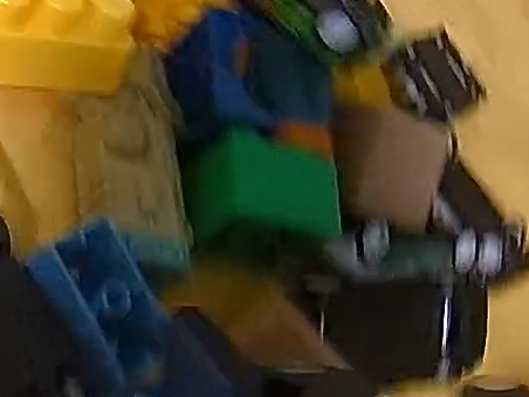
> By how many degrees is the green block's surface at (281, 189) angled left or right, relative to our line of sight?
Right by 37°.
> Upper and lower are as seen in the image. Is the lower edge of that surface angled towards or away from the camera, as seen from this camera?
Towards.
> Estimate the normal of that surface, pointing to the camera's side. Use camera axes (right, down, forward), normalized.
[0.54, -0.35, -0.76]
